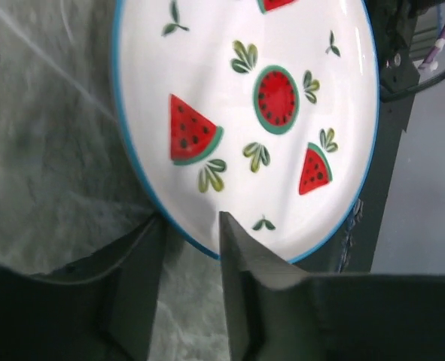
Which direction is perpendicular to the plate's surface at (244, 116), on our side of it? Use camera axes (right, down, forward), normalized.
x=0.59, y=0.06, z=-0.81
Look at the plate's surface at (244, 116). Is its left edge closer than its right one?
Yes.
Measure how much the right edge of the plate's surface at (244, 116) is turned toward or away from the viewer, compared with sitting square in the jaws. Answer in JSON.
{"direction": "away", "degrees": 33}
